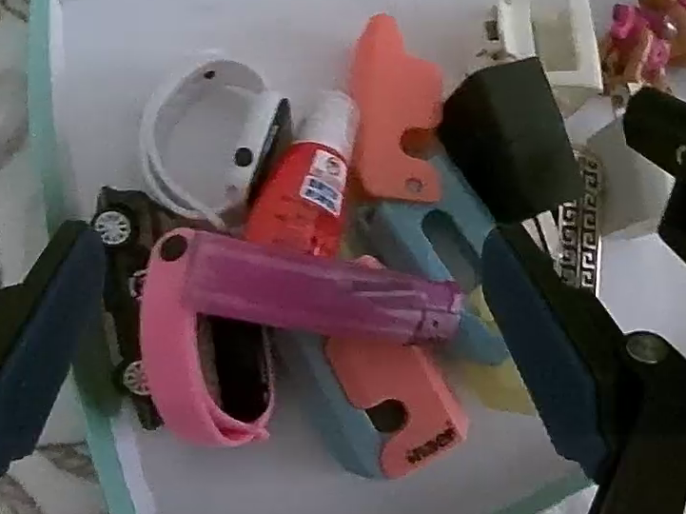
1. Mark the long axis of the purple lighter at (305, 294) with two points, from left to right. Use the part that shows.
(150, 258) and (461, 319)
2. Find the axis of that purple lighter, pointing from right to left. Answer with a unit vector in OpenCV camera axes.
[-0.87, -0.20, -0.45]
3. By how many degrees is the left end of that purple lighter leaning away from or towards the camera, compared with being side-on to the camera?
26 degrees towards
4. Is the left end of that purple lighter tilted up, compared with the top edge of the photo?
yes
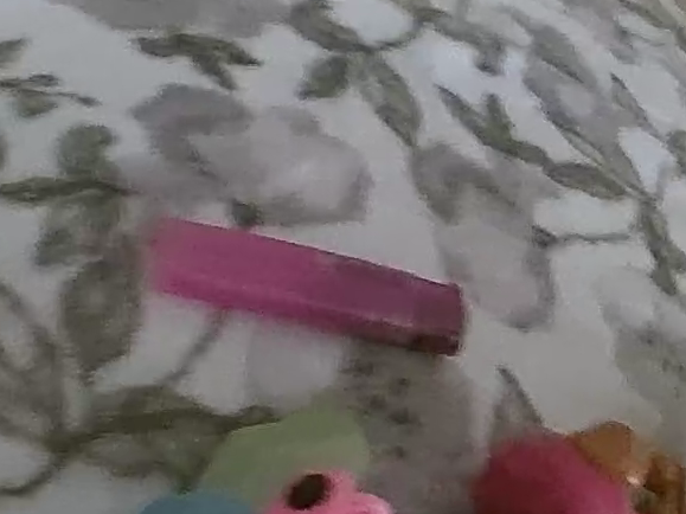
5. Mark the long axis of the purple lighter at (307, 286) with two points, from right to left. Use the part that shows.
(464, 329) and (147, 249)
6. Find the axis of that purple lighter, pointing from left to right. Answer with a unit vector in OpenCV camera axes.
[0.92, 0.24, 0.32]
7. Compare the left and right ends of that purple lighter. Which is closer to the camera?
left
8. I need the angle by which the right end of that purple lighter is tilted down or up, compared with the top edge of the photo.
14 degrees down
